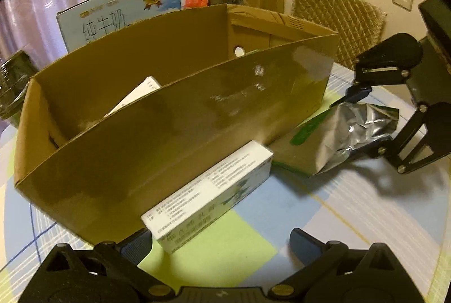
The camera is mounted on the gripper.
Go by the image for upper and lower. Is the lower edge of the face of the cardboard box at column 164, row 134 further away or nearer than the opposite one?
Further away
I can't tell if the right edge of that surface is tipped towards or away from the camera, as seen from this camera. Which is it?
Away
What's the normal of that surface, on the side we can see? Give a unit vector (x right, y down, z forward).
x=0.66, y=0.56, z=-0.50
